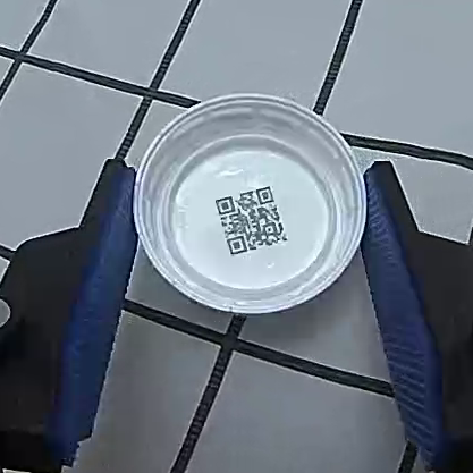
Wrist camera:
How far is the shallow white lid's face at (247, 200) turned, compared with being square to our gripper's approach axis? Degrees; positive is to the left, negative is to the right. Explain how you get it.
Normal (right, down, forward): (-0.01, -0.15, -0.99)
Fingers: (0.01, -0.53, 0.85)
Result: 0

